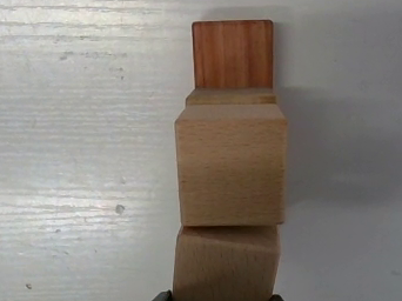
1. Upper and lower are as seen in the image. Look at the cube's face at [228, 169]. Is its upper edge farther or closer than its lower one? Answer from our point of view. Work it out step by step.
Normal (right, down, forward): [-0.10, 0.20, -0.98]
Result: Closer.
